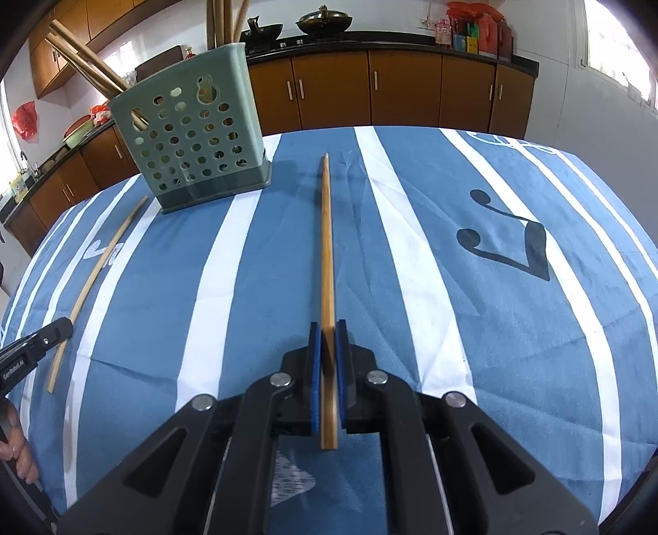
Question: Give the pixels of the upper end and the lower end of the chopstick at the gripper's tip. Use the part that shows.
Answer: (325, 153) and (330, 449)

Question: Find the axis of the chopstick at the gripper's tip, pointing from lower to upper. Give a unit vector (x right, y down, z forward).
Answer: [-0.02, -0.77, 0.64]

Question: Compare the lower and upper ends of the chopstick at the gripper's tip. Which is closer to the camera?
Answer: the lower end

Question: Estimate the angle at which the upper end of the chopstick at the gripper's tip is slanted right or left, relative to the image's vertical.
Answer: left by 1°

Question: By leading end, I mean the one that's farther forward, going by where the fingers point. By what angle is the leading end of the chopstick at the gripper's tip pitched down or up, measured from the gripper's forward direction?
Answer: up by 35°

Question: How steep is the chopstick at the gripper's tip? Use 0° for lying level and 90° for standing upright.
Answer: 0°

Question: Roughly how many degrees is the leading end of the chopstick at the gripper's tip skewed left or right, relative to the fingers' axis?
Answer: left by 1°

